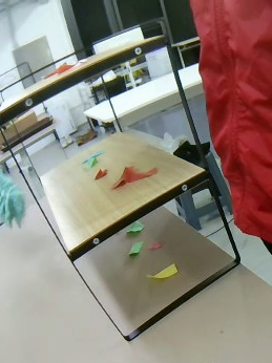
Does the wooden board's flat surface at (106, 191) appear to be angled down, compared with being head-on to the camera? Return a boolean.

false

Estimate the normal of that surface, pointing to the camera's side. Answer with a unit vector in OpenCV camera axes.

(-0.38, -0.85, -0.36)

